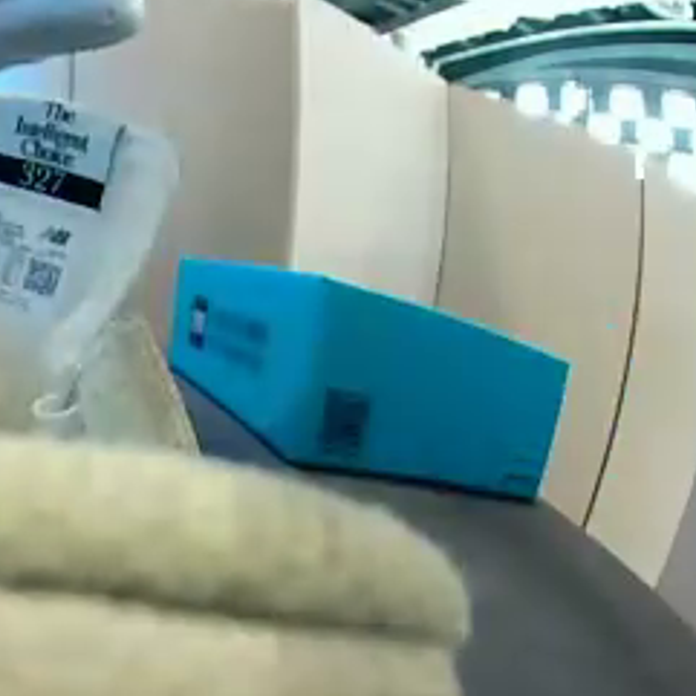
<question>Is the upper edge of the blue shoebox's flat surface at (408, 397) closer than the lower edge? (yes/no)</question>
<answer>yes</answer>
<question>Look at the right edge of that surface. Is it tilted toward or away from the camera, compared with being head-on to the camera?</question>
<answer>away</answer>
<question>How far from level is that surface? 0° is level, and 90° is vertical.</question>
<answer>89°</answer>
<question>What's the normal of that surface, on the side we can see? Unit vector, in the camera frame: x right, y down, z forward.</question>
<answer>(0.51, 0.19, -0.84)</answer>
